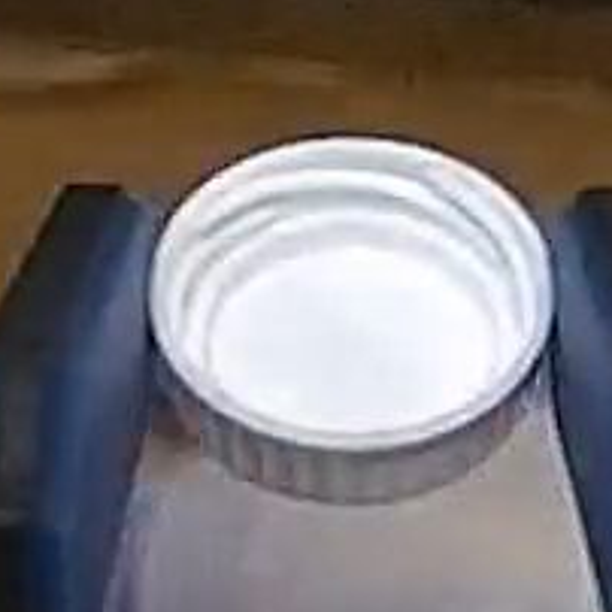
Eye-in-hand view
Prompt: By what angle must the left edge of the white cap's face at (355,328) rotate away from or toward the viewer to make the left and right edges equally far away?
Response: 0°

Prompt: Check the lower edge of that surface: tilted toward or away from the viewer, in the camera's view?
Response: Toward

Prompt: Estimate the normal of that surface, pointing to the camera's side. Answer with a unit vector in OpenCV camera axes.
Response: [-0.02, -0.41, -0.91]

